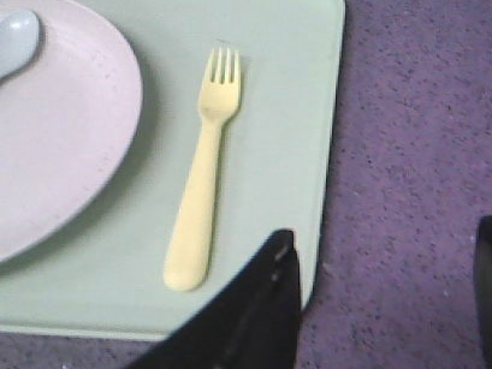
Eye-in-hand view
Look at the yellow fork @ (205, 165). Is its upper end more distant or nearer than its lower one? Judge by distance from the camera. More distant
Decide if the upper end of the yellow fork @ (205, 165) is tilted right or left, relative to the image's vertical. Right
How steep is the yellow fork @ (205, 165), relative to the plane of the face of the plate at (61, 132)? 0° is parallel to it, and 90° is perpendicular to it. 2 degrees
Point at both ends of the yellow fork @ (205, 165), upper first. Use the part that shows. (228, 48) and (180, 290)
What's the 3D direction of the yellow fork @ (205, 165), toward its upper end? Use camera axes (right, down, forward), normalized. [0.11, -0.88, 0.46]
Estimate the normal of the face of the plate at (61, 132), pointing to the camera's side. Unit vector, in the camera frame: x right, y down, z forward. [-0.12, -0.44, -0.89]
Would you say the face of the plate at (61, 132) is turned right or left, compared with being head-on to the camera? Left
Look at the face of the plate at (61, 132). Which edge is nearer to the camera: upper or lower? Lower
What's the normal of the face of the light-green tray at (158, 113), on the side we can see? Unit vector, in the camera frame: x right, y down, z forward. [-0.12, -0.44, -0.89]
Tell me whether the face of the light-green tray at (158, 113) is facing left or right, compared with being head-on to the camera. Left
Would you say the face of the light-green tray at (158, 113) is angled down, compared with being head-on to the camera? No
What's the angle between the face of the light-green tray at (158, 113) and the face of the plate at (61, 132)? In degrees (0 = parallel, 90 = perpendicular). 0 degrees
